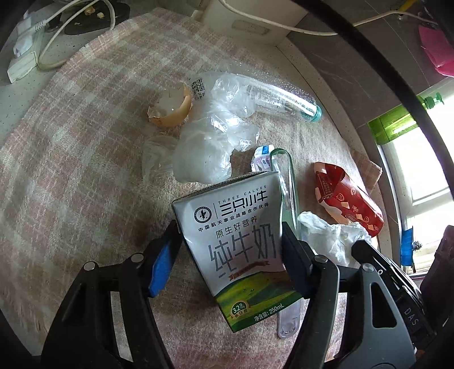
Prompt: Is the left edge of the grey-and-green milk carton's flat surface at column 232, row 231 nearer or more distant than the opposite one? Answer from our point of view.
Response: nearer

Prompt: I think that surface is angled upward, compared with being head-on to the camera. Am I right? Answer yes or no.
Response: no

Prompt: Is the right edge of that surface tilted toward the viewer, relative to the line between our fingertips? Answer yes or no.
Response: no

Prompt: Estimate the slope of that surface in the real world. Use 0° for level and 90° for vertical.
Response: 31 degrees

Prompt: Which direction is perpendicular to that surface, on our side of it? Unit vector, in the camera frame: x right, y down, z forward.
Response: [0.16, 0.17, -0.97]

